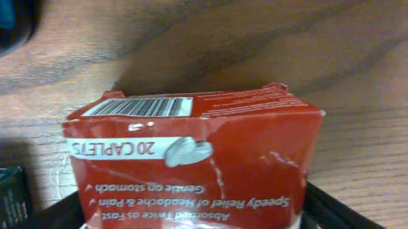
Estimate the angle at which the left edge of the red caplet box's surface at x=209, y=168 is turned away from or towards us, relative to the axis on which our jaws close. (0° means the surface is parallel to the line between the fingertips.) 1° towards us
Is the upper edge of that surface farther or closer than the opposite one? closer
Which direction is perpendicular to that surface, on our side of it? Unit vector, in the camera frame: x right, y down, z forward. (0.02, 0.24, -0.97)
